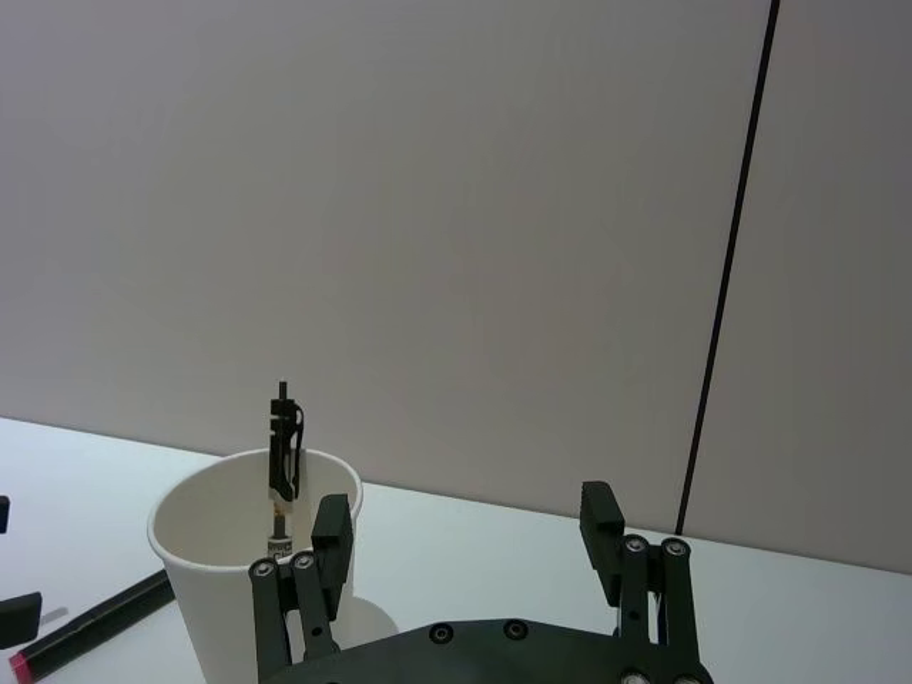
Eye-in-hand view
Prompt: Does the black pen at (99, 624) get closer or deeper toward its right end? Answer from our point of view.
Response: deeper

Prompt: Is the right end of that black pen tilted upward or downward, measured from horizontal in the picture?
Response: up

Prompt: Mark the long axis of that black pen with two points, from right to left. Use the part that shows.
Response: (171, 584) and (13, 673)

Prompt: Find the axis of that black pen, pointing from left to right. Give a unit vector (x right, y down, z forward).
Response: (0.61, -0.23, 0.76)

